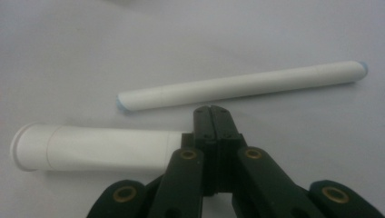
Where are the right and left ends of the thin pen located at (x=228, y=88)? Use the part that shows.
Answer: (x=367, y=69) and (x=117, y=102)
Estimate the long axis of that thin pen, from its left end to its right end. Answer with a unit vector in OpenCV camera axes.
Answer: (0.99, -0.13, -0.04)
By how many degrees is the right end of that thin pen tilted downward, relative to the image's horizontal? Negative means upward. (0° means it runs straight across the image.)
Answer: -7
